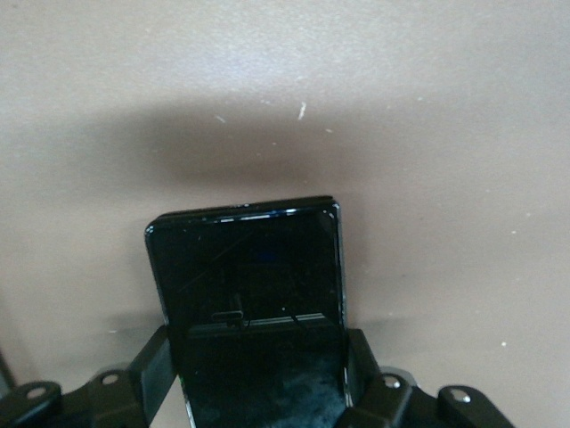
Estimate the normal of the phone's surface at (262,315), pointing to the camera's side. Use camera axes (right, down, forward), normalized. [0.02, 0.25, -0.97]
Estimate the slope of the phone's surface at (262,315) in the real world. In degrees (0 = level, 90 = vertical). 4 degrees
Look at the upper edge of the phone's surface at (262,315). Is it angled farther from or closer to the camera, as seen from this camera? closer
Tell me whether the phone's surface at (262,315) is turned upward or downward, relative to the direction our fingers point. down
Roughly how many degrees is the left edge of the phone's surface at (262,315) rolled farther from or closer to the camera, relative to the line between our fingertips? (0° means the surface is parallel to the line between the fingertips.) closer by 1 degree
